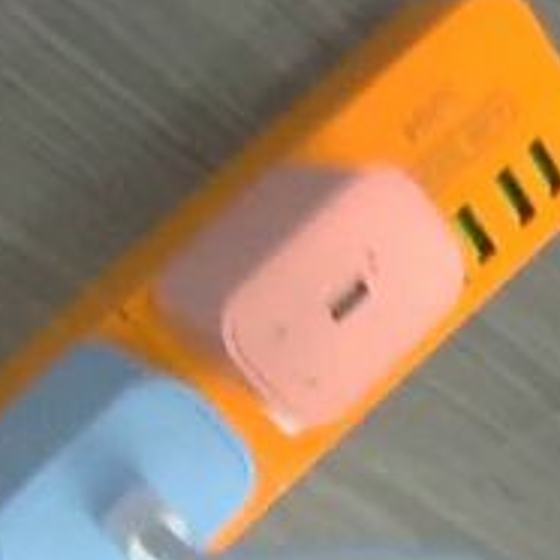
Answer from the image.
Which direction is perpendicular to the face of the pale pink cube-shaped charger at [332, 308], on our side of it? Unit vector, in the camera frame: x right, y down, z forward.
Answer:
(0.33, 0.08, -0.94)
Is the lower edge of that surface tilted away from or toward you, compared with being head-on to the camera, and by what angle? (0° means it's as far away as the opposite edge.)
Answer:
6 deg away from me.
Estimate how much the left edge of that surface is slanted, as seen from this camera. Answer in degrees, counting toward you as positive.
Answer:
22
